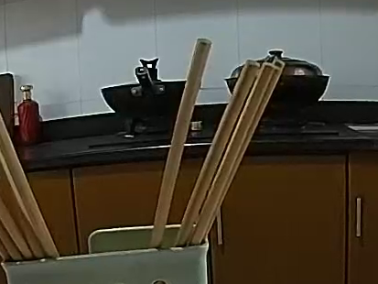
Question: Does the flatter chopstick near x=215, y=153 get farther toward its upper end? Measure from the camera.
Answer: no

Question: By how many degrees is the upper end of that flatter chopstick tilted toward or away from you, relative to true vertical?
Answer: 11 degrees toward me

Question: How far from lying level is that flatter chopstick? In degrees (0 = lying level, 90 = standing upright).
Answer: 64 degrees

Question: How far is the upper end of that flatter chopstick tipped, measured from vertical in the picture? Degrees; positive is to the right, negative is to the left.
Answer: 22

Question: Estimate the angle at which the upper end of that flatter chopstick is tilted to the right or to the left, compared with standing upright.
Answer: 24 degrees to the right

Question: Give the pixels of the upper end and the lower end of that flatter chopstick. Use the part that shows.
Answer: x=254, y=62 and x=179, y=246

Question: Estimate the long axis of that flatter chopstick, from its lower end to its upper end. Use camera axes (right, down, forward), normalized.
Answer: [0.34, -0.91, -0.24]

